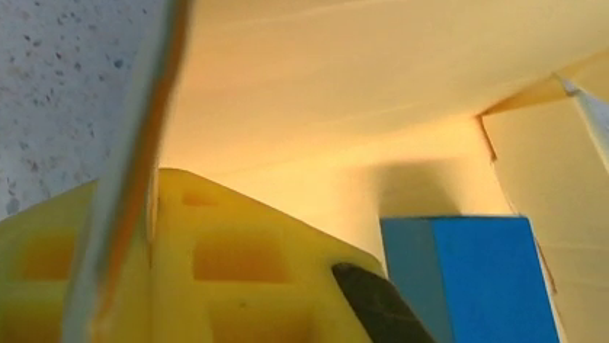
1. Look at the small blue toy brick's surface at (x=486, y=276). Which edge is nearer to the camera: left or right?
left
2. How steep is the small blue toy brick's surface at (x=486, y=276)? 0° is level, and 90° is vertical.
7°
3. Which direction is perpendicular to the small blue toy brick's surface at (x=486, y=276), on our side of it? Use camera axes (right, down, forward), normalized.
(0.26, -0.16, -0.95)
